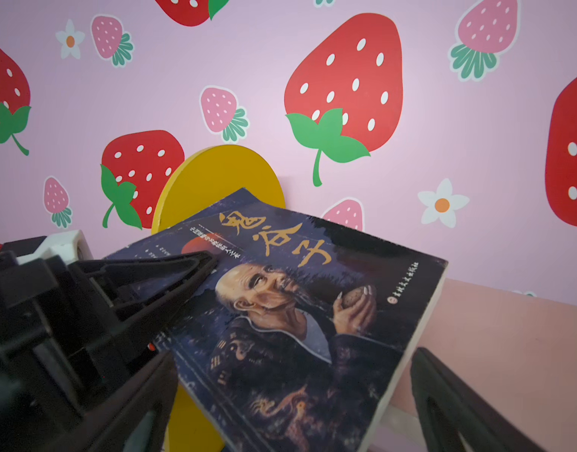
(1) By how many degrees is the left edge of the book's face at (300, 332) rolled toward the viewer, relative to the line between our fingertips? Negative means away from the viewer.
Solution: -7
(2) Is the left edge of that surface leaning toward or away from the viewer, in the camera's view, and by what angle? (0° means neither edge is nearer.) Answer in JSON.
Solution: {"direction": "away", "degrees": 7}
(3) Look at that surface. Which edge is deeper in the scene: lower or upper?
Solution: the upper edge
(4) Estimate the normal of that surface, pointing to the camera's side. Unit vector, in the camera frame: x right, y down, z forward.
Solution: (-0.13, -0.82, -0.56)
